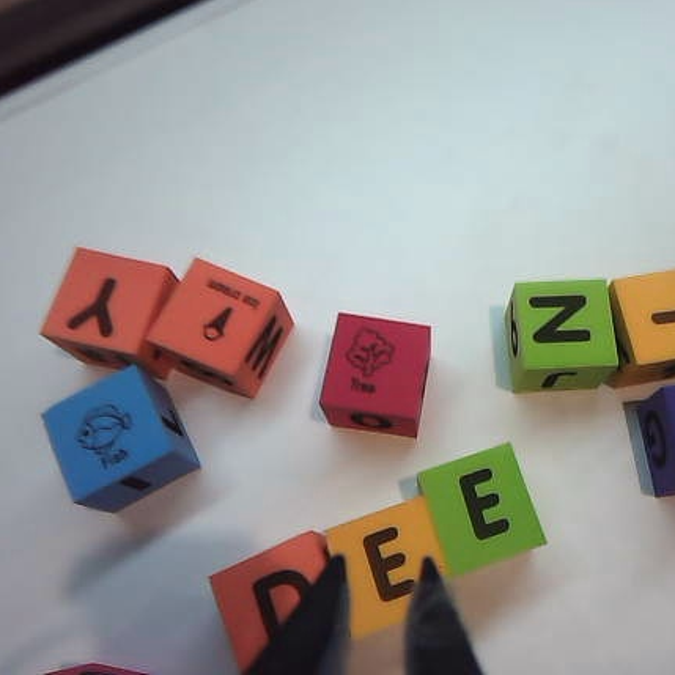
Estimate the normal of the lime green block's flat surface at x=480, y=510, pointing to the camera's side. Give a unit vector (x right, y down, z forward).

[-0.09, -0.29, -0.95]

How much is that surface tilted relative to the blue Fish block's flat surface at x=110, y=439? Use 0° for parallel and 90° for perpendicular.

1 degree

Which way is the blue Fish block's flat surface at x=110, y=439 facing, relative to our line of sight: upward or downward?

up

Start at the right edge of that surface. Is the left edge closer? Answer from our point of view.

no

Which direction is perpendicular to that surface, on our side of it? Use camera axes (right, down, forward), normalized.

[-0.11, -0.29, -0.95]

